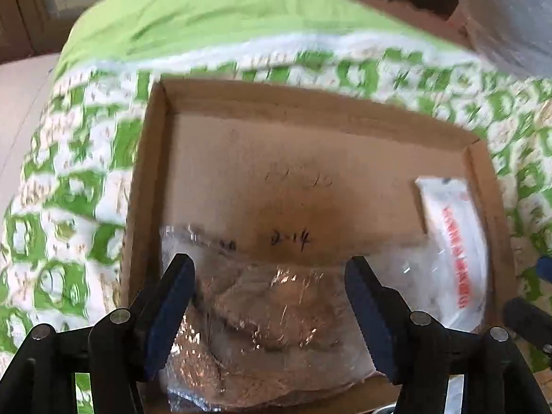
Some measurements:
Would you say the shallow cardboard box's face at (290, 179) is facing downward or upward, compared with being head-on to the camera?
up

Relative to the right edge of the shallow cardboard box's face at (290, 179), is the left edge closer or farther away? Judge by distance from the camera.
closer

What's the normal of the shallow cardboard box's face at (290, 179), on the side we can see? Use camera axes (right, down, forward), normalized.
[0.21, -0.26, -0.94]

